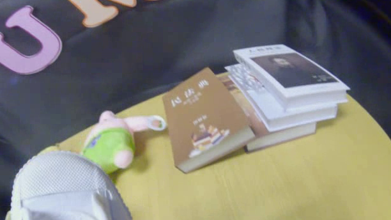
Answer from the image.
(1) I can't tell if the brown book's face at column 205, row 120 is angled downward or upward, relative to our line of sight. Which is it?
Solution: upward
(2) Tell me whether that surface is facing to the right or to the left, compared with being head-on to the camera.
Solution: to the left
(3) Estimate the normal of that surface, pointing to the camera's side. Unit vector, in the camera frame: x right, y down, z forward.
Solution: (-0.55, -0.60, -0.57)
